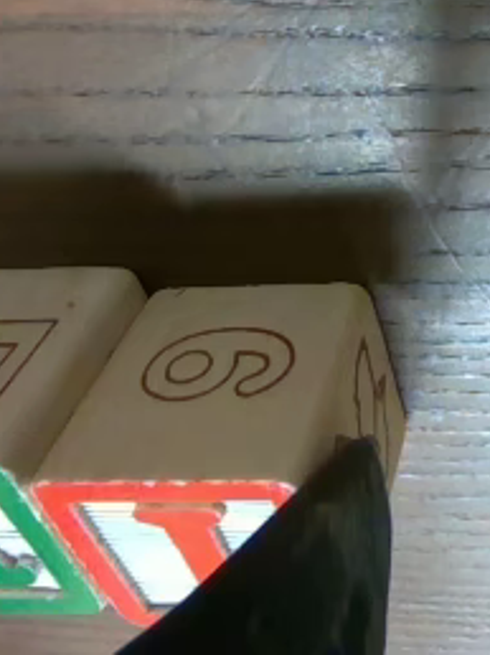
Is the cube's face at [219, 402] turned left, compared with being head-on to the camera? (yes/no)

Yes

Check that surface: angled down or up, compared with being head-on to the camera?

Up

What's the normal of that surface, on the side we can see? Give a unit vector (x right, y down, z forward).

x=-0.27, y=-0.70, z=-0.66

